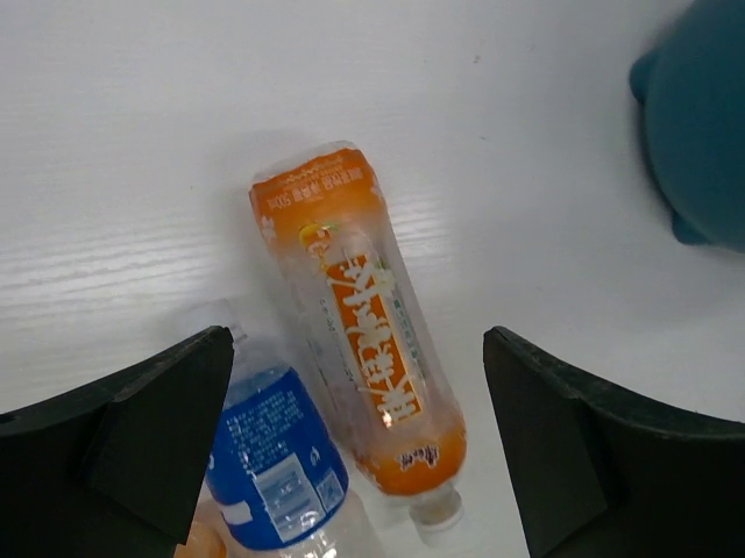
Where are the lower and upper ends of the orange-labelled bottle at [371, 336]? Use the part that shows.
[447, 534] and [300, 154]

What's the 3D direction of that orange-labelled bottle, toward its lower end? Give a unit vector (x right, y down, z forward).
x=0.35, y=0.93, z=0.12

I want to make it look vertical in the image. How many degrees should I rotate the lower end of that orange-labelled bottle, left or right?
Turn it left by 21 degrees

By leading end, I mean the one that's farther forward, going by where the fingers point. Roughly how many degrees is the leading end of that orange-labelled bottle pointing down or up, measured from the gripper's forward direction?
Up by 47 degrees

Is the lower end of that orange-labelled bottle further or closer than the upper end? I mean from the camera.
Further

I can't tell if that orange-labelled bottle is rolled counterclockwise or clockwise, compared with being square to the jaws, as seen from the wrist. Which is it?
Counterclockwise

